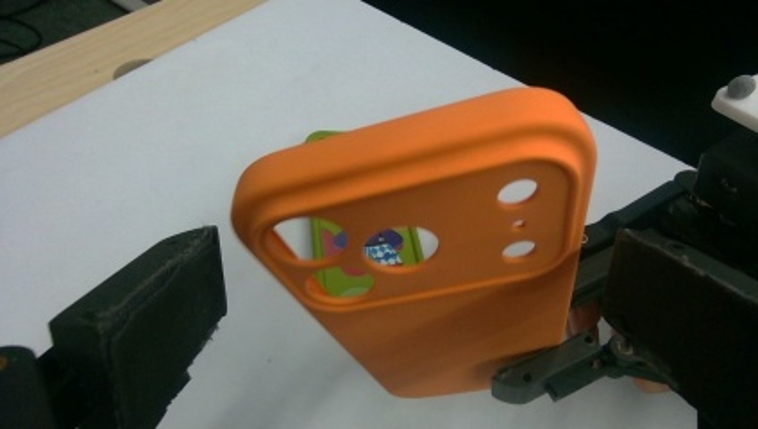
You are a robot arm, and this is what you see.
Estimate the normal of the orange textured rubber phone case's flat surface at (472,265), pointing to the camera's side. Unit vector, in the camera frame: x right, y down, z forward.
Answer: x=0.03, y=0.72, z=-0.69
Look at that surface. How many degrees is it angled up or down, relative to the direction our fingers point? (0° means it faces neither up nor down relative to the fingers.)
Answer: down by 29 deg
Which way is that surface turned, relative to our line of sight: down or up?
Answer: down
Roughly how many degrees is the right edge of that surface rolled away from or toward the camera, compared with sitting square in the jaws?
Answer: away by 2 deg
